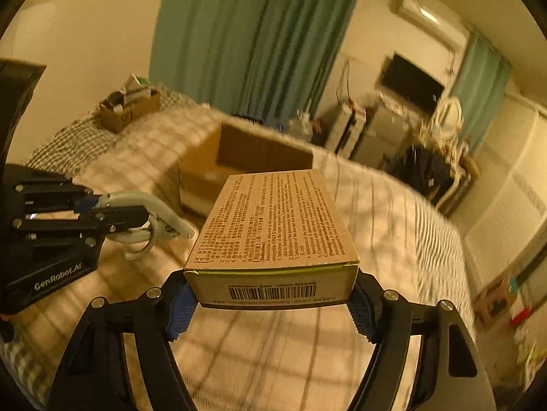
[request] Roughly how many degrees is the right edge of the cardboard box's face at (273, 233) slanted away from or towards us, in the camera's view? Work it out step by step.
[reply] Normal (right, down, forward): x=-0.08, y=-0.86, z=-0.51
Result: 7° towards us
